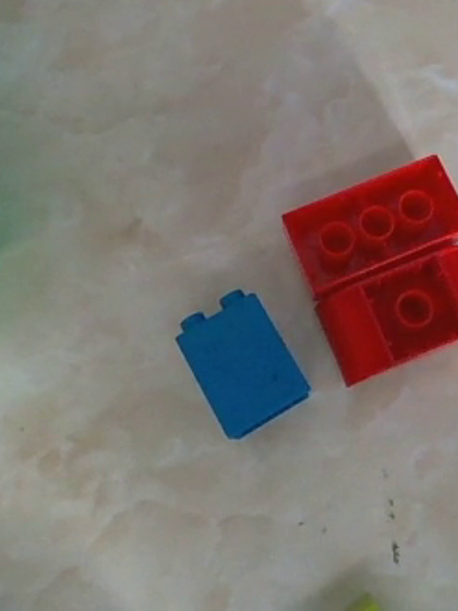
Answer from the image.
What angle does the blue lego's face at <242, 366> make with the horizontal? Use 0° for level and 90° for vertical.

0 degrees

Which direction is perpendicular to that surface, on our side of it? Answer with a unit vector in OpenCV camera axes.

[-0.09, -0.18, -0.98]

